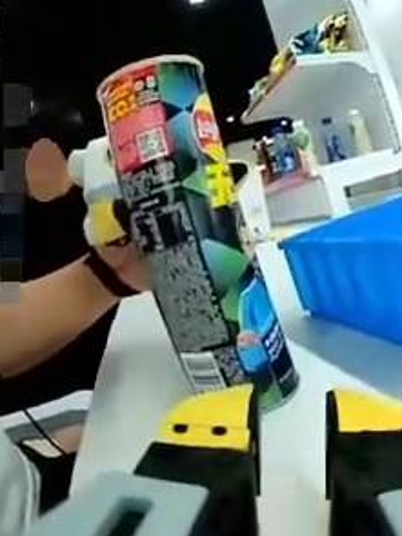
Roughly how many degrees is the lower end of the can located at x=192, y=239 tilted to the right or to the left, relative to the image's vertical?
18° right
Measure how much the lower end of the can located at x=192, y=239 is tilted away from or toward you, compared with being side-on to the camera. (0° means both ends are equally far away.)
2° away
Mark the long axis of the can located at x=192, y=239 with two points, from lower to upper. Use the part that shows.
x=258, y=413 and x=145, y=59
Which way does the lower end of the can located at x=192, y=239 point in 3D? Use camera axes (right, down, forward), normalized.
[0.31, 0.94, 0.11]
